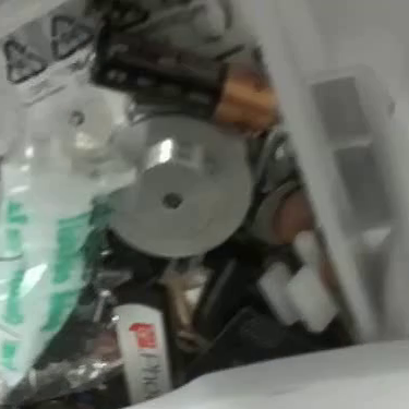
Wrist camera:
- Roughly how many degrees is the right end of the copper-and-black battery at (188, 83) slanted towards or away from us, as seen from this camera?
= 7 degrees away from us.
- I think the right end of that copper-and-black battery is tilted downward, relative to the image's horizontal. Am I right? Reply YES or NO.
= YES
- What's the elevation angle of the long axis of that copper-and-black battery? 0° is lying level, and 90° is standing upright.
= 0 degrees.
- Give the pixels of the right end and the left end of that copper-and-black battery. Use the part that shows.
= (280, 114) and (95, 52)
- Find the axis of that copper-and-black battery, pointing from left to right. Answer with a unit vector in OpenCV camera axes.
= x=0.94, y=0.29, z=0.17
